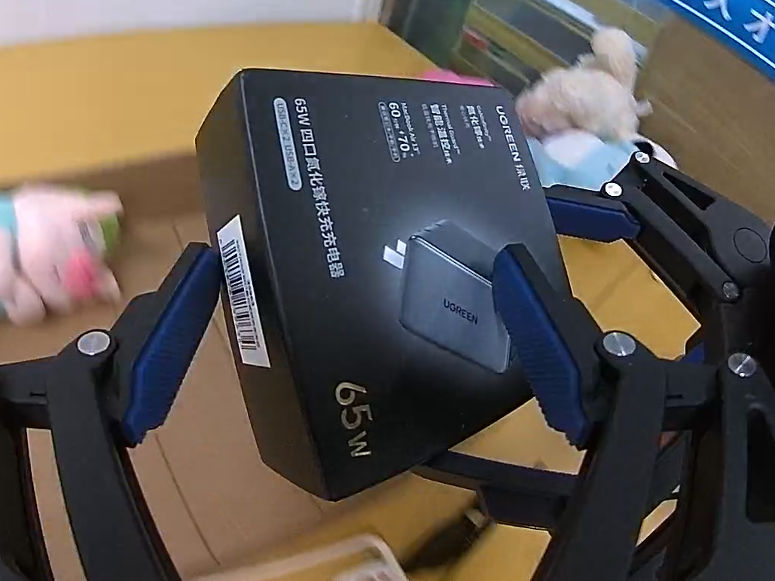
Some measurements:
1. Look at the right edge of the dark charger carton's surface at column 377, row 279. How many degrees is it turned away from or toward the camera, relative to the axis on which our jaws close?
23 deg away.
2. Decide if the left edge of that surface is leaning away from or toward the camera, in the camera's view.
Toward.
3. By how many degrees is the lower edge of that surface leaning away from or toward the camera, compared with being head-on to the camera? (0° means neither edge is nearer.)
7 deg toward.
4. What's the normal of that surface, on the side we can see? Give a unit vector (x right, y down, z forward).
[0.47, -0.09, -0.88]
